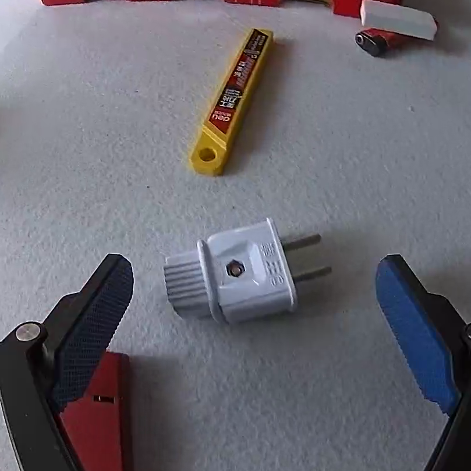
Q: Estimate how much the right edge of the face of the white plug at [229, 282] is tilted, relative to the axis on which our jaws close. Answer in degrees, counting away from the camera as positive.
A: -5
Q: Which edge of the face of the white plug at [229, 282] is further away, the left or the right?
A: The left edge.
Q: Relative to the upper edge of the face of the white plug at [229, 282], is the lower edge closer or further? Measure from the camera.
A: Closer.
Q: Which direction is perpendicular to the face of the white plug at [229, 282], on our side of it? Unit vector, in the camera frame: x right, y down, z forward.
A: x=-0.13, y=-0.44, z=-0.89
